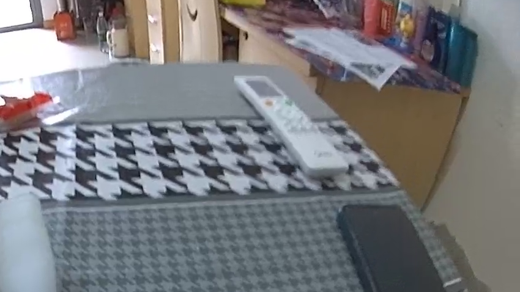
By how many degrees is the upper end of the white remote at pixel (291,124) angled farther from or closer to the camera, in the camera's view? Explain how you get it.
Ends: upper (238,71); lower (338,182)
Axis, lower to upper (right, down, forward): (-0.42, -0.53, 0.74)
Result: Farther by 49°.

